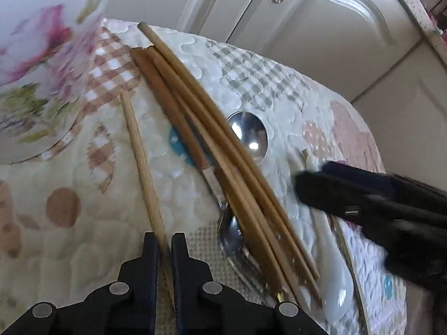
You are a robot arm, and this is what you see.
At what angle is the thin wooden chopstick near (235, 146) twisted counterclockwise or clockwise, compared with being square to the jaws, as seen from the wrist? counterclockwise by 34 degrees
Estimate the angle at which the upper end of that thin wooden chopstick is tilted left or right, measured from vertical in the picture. left by 34 degrees
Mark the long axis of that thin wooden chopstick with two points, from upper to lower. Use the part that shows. (139, 23) and (312, 281)
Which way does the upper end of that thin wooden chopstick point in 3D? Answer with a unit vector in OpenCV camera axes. x=-0.54, y=-0.84, z=0.05
